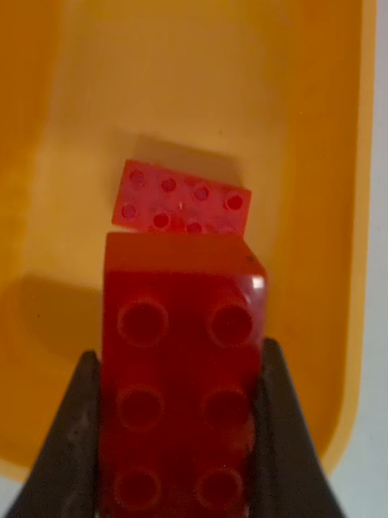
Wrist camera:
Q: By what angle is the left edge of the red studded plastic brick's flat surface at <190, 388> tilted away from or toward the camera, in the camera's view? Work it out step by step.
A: Normal (right, down, forward): (0.10, 0.22, -0.97)
Result: Toward the camera by 5°.
